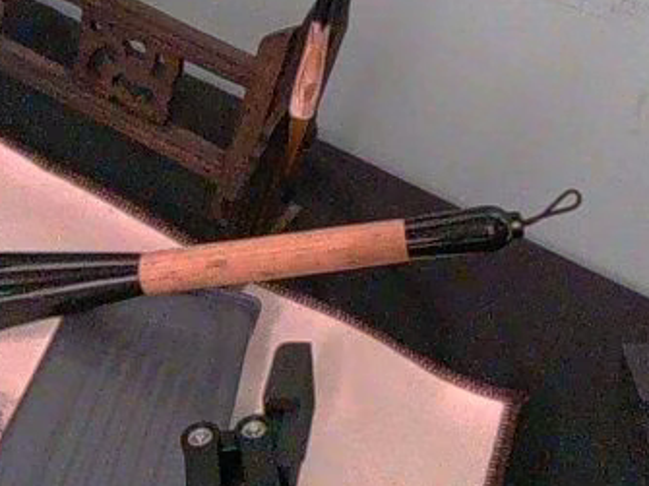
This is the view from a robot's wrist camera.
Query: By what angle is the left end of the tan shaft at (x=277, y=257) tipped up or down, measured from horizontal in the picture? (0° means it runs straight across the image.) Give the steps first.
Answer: Ends: left (x=139, y=274); right (x=406, y=240)
Result: 7° down.
